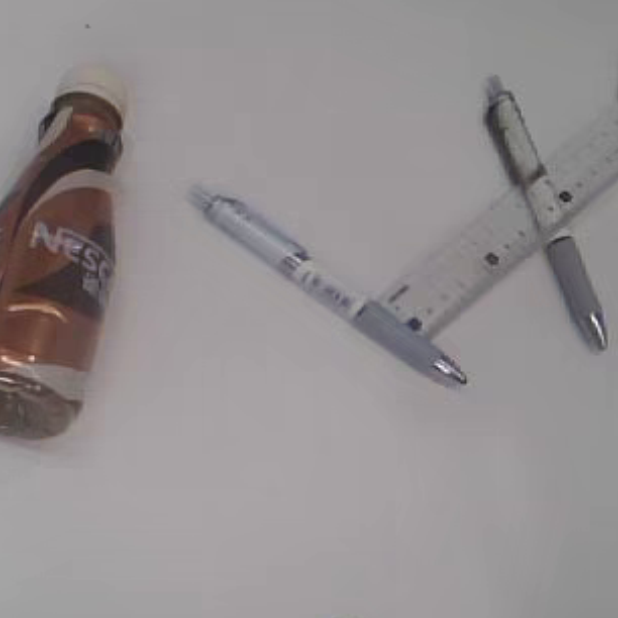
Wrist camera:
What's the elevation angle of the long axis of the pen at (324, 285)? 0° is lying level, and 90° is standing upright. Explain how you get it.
Ends: right (462, 385); left (192, 189)
Axis, left to right (right, down, forward): (0.80, 0.60, -0.03)
Up: (0.31, -0.44, -0.84)
Result: 0°

